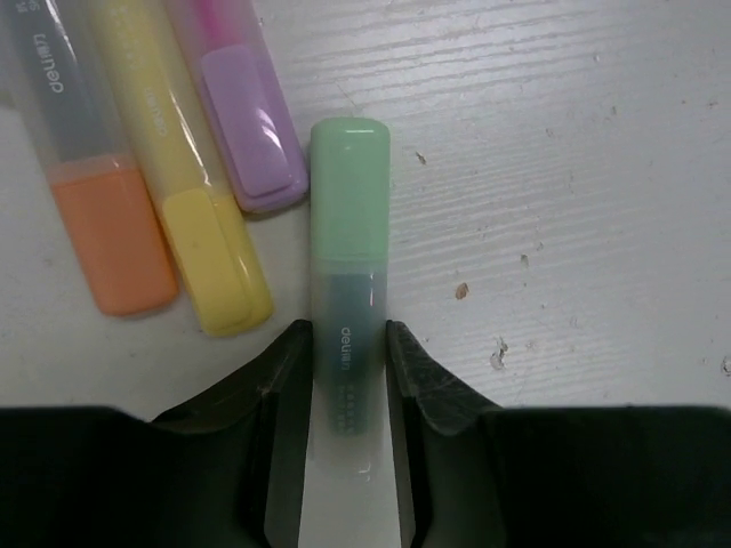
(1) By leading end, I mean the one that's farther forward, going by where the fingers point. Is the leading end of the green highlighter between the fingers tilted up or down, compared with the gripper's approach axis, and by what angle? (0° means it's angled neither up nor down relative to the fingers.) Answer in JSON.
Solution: {"direction": "up", "degrees": 48}
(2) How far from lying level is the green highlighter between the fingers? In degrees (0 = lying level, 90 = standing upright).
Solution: 0 deg
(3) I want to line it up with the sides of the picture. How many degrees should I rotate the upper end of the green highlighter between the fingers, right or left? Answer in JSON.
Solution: {"turn": "none", "degrees": 0}
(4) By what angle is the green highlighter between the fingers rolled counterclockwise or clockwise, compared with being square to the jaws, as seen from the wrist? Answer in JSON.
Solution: {"direction": "clockwise", "degrees": 1}
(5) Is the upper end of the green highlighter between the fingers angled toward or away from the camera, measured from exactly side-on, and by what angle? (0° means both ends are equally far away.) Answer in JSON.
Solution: {"direction": "toward", "degrees": 10}
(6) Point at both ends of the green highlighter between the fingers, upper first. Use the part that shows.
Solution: column 348, row 118 and column 348, row 435
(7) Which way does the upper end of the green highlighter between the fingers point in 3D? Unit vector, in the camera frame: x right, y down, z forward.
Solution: (0.01, -0.99, -0.14)
